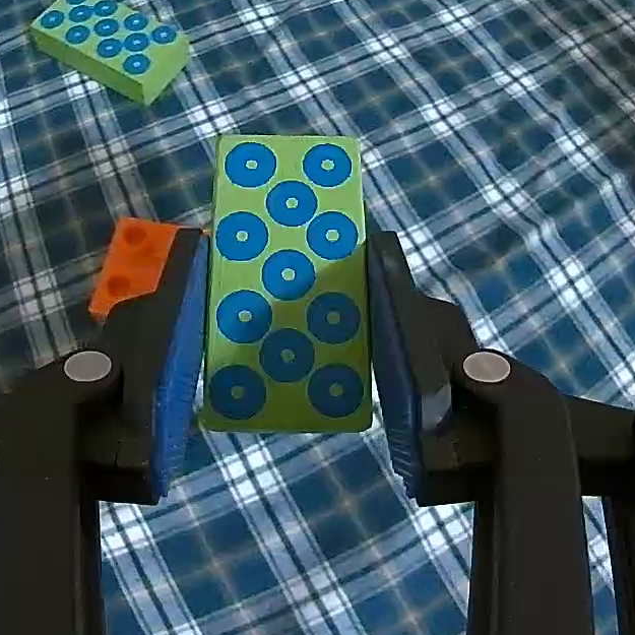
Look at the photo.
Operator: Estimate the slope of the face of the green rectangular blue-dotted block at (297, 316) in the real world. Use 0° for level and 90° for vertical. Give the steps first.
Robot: Normal (right, down, forward): x=0.09, y=-0.16, z=-0.98
Up: x=0.06, y=-0.34, z=-0.94
Result: 11°
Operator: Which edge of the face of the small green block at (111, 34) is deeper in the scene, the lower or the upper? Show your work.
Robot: Normal (right, down, forward): x=0.07, y=-0.33, z=-0.94
Result: upper
